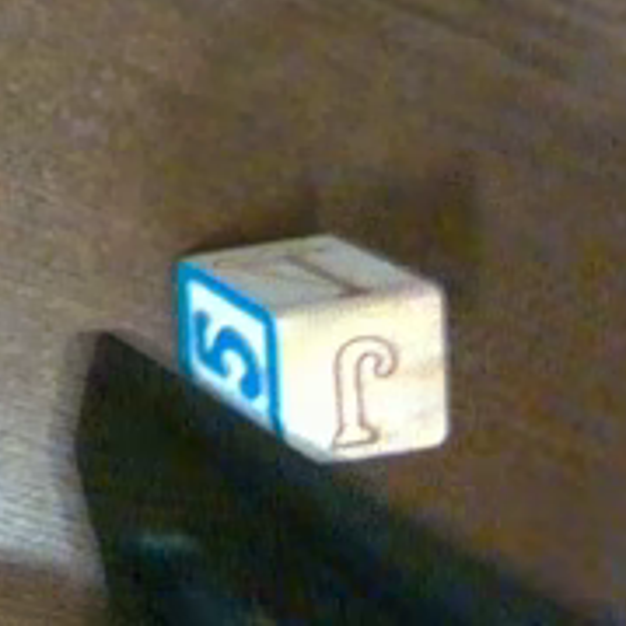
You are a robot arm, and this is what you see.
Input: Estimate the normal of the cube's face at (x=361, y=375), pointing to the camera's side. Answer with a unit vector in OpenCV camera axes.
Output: [0.58, 0.33, -0.75]
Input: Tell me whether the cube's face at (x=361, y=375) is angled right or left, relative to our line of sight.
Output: Right.
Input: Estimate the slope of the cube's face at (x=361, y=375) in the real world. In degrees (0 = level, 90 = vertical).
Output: 1 degree.
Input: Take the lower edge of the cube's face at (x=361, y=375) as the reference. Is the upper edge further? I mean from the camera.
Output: No.
